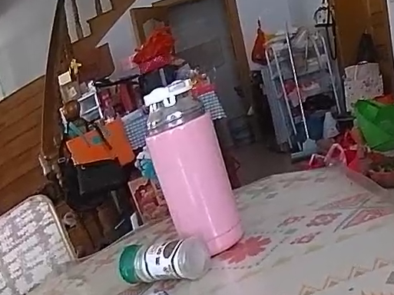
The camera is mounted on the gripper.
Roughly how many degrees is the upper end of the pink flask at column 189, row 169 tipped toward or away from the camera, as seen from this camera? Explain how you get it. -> Ends: upper column 163, row 85; lower column 220, row 253
Axis, lower to upper (right, down, forward): x=-0.35, y=-0.93, z=-0.08
Result: toward the camera by 7°
